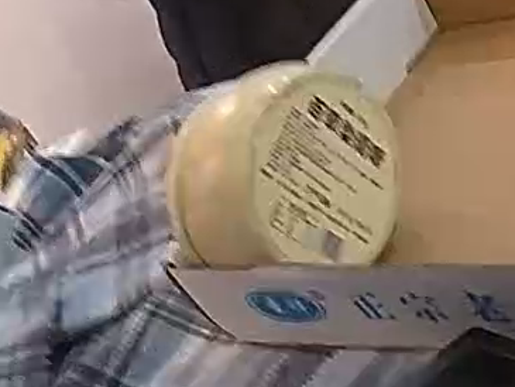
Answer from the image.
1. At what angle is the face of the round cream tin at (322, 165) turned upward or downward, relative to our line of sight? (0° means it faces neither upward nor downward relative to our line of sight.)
Up by 7 degrees
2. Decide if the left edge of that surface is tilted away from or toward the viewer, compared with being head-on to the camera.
Toward
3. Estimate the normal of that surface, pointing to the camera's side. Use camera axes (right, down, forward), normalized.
(0.57, -0.09, -0.82)
